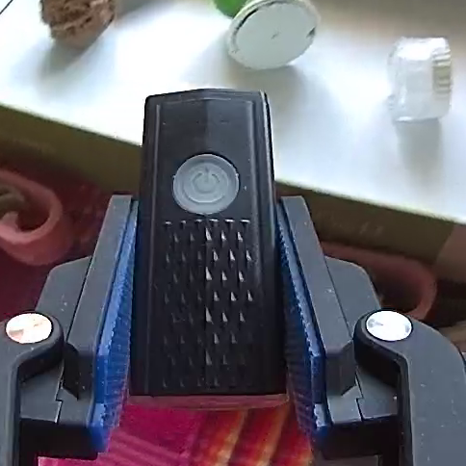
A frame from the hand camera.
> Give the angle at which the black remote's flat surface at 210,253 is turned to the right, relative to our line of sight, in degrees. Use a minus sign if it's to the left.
-3
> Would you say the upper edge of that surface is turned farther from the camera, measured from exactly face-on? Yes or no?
yes
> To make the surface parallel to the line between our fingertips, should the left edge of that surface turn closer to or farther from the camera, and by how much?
turn it 4 degrees closer to the camera
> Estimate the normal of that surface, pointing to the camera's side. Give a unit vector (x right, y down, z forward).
(-0.01, -0.39, -0.92)
